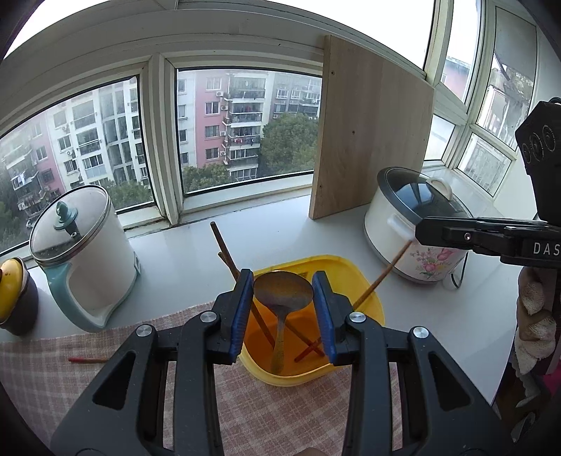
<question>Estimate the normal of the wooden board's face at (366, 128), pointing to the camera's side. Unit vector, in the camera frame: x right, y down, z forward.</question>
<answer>(0.50, 0.51, -0.70)</answer>
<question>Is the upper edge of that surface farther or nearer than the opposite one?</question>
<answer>Nearer</answer>
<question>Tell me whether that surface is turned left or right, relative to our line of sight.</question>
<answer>Right</answer>
